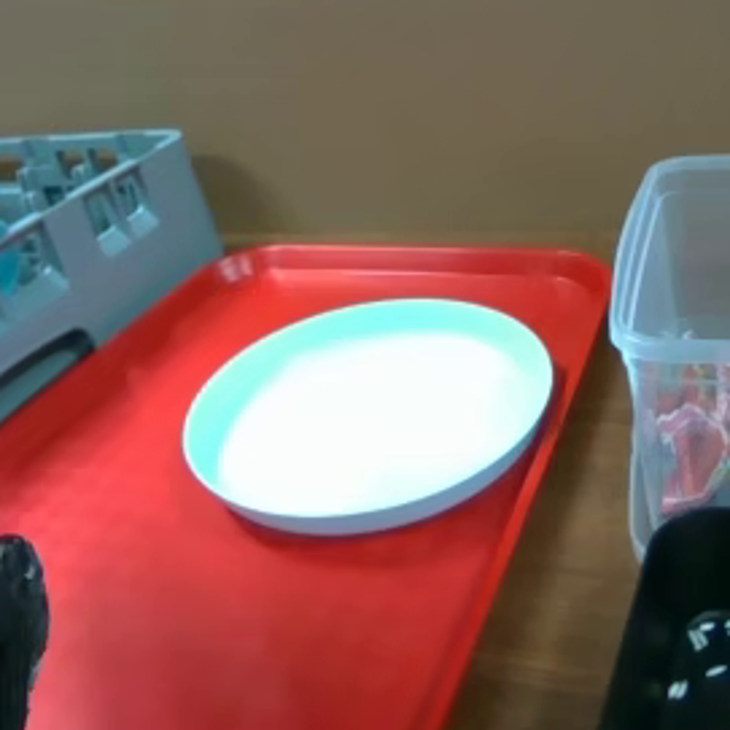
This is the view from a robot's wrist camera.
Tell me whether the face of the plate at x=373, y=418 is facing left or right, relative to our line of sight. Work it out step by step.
Normal (right, down, forward): x=-0.20, y=-0.83, z=-0.52
Result: Left

